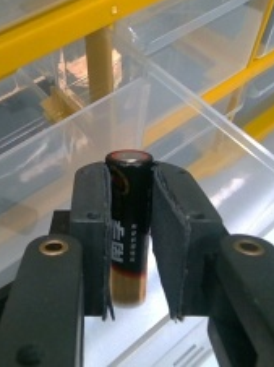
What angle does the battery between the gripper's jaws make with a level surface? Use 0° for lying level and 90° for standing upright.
43°
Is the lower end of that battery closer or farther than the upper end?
farther
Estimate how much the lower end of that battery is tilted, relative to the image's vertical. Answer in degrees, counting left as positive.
1
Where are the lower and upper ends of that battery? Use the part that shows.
(130, 306) and (131, 150)
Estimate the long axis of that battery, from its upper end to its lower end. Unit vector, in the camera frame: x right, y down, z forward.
(-0.02, 0.98, 0.18)
